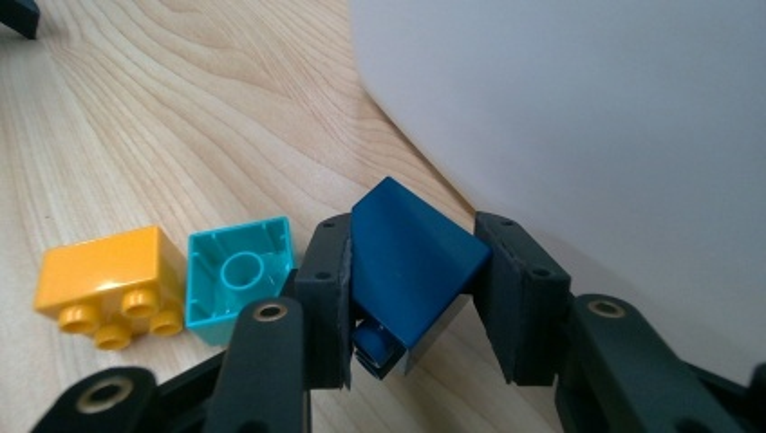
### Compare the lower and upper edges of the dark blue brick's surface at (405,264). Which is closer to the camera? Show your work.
Normal (right, down, forward): (-0.04, -0.60, -0.80)
Result: The lower edge.

